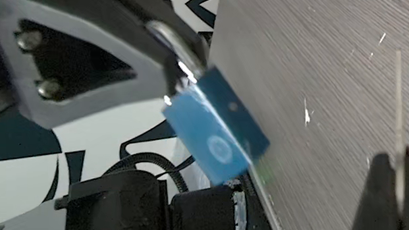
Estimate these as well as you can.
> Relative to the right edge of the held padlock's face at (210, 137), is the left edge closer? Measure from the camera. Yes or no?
No
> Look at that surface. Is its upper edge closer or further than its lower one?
Closer
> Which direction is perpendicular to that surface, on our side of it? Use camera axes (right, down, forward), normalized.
x=-0.66, y=0.53, z=-0.53
